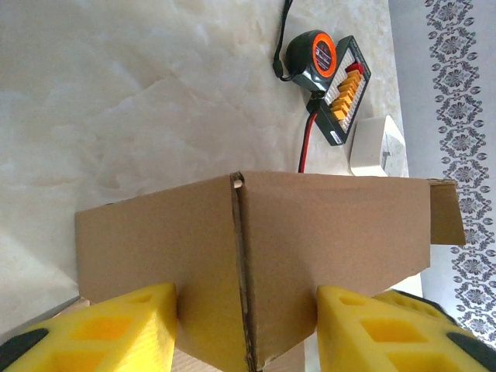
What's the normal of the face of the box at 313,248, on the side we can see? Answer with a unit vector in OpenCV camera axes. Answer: x=0.69, y=-0.06, z=-0.72
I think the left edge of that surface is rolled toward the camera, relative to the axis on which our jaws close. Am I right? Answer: yes
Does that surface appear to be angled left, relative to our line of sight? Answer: no
